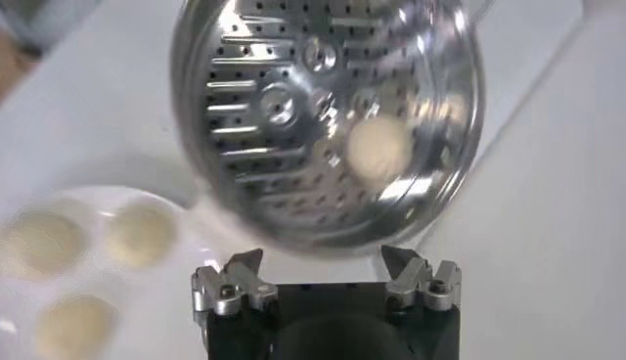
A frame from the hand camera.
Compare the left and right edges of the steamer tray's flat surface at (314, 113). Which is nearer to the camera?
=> the left edge
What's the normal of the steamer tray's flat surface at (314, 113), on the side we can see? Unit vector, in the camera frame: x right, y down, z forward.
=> (0.25, 0.05, -0.97)
